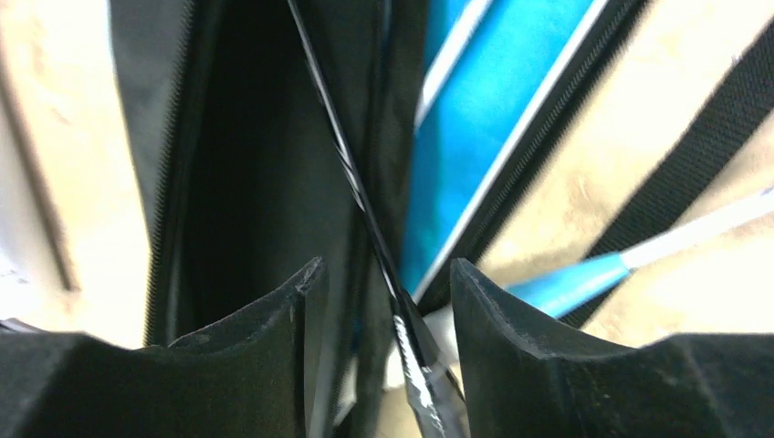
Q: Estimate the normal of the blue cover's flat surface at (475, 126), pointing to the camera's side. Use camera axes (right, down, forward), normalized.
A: (-0.49, 0.28, -0.83)
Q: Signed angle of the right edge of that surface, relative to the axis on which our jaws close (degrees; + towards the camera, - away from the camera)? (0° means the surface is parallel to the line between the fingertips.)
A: 28
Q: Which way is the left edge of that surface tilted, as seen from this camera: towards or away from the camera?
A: away
